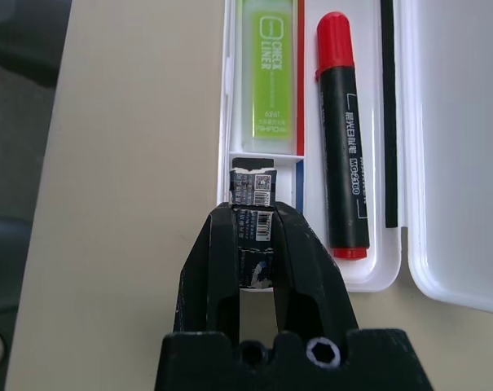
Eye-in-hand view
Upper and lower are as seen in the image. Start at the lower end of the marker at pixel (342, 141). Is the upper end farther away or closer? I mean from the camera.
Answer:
Farther away.
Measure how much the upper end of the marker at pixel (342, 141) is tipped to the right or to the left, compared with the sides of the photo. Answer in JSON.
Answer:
{"direction": "left", "degrees": 4}
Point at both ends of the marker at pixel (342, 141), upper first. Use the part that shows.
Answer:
(332, 12) and (350, 260)
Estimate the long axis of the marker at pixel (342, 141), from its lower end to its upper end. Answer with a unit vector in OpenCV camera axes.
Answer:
[-0.03, -0.99, 0.11]
